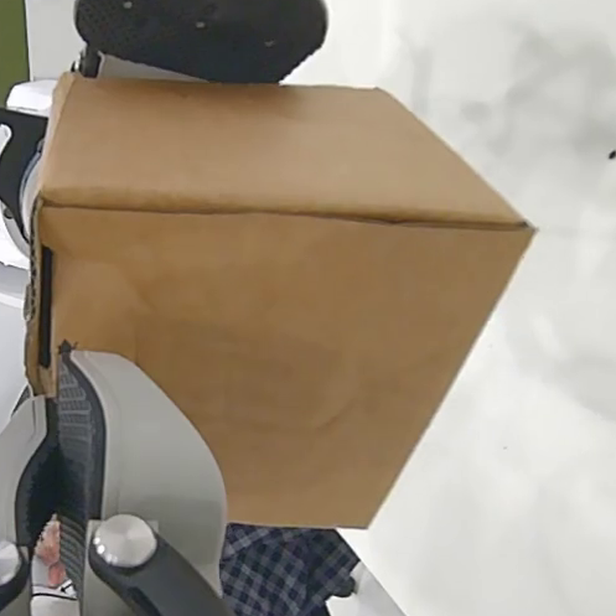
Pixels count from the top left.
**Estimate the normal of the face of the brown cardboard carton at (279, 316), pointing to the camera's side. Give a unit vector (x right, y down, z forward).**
(0.23, 0.47, -0.85)

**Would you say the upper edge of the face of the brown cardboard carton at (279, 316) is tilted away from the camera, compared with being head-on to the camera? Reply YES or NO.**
NO

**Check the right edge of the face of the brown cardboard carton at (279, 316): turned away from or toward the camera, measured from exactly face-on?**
away from the camera

